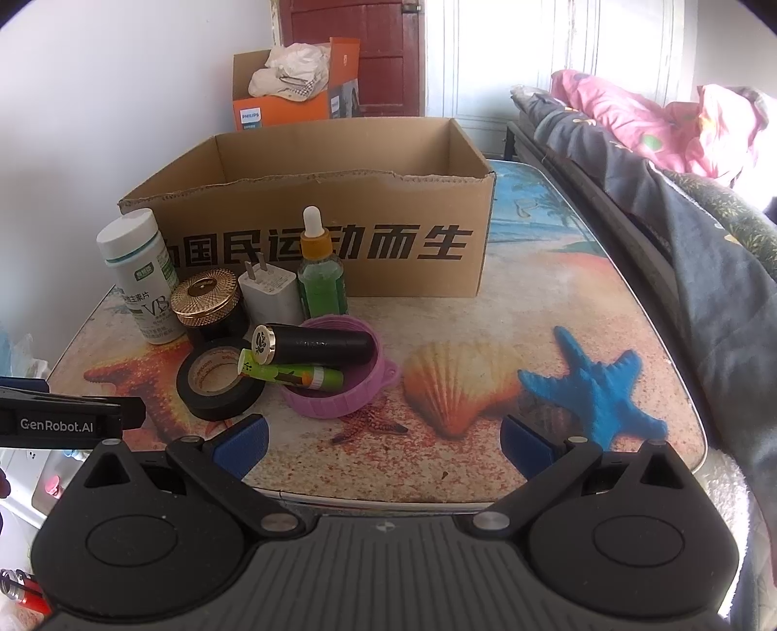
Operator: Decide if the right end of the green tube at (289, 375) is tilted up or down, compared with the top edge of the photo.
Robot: down
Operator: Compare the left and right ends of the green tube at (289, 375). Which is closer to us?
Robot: the left end
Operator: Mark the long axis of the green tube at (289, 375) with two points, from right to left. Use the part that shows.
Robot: (343, 383) and (236, 367)
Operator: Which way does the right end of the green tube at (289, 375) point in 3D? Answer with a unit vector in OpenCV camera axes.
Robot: (0.83, 0.21, 0.52)
